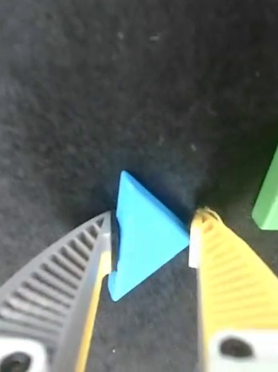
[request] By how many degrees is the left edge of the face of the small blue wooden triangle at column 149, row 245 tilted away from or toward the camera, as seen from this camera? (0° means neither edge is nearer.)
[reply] 9 degrees toward
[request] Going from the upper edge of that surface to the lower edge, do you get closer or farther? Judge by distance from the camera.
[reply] farther
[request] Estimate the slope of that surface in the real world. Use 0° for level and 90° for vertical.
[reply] 7 degrees
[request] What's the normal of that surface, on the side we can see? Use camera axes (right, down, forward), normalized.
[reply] (0.10, 0.50, -0.86)
